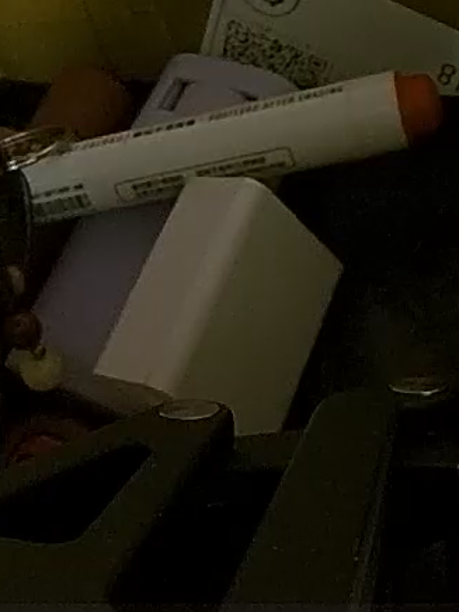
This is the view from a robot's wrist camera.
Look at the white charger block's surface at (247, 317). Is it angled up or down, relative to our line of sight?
Down.
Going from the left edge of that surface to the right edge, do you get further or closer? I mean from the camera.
Further.
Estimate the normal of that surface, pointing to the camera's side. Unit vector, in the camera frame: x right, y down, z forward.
[0.71, 0.13, -0.69]
